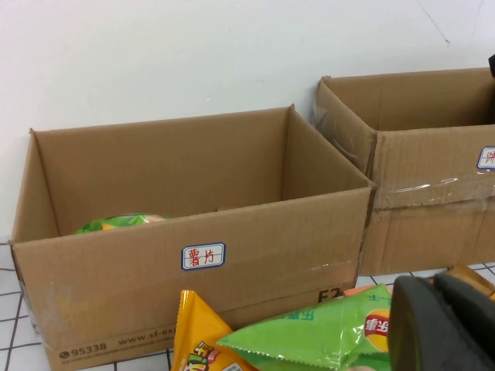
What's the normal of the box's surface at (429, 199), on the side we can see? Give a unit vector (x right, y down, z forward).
(0.15, 0.53, -0.83)
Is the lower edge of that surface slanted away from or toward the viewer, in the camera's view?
Away from the viewer
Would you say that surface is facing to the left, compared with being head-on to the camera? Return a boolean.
False
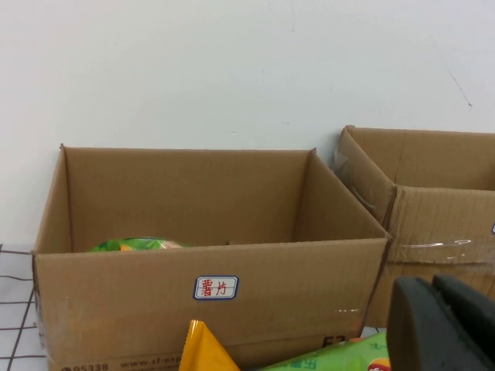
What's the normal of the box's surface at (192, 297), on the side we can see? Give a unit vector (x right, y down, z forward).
(0.25, 0.47, -0.84)
